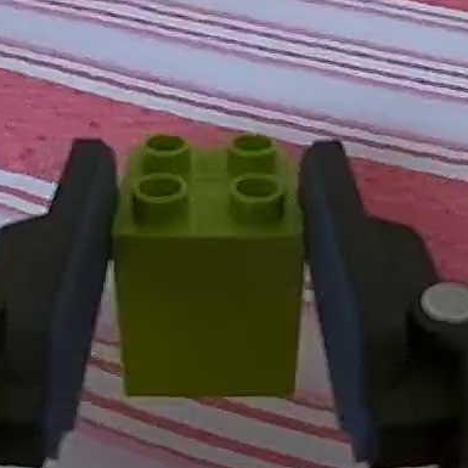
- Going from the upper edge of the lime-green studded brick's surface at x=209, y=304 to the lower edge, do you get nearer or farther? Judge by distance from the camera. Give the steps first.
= Normal (right, down, forward): x=0.00, y=0.67, z=-0.75
Result: farther
